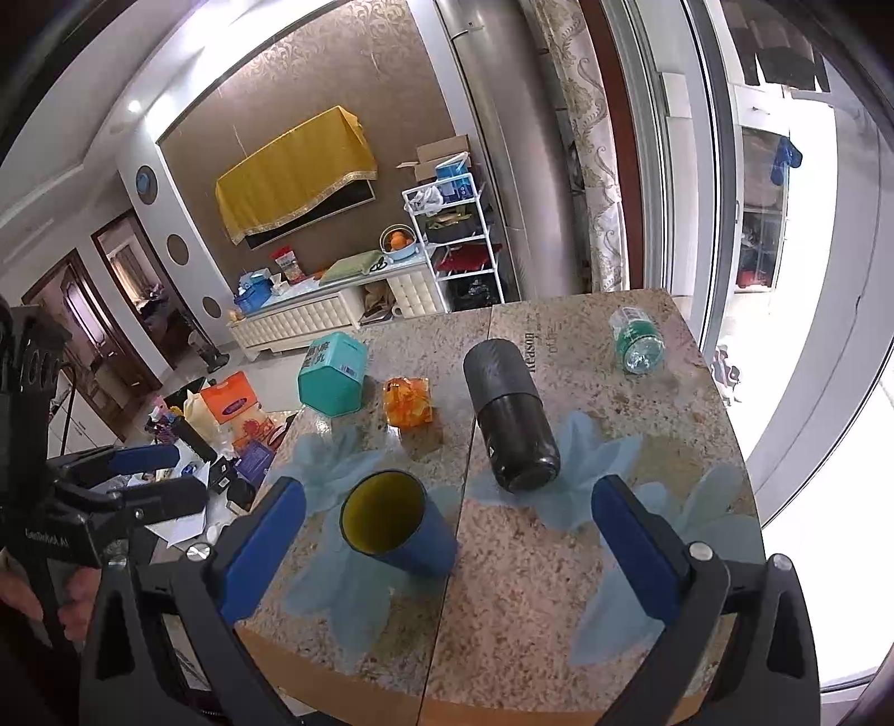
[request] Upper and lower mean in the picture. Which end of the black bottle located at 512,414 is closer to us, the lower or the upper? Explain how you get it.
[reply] Ends: upper 491,339; lower 530,490
Axis, lower to upper (right, down, forward): [-0.10, -0.73, 0.68]
Result: lower
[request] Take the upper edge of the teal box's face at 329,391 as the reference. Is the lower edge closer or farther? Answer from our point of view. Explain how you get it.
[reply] Normal (right, down, forward): [0.07, 0.62, -0.78]
Result: farther
